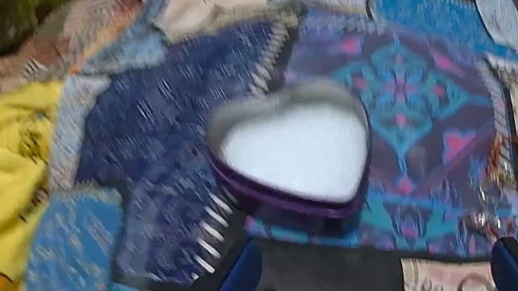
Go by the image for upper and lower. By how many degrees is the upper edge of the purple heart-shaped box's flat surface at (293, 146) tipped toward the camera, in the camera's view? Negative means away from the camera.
-43
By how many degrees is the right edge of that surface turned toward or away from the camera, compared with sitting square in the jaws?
Away from the camera by 7°
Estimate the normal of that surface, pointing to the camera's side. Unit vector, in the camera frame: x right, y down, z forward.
[-0.12, -0.68, -0.72]
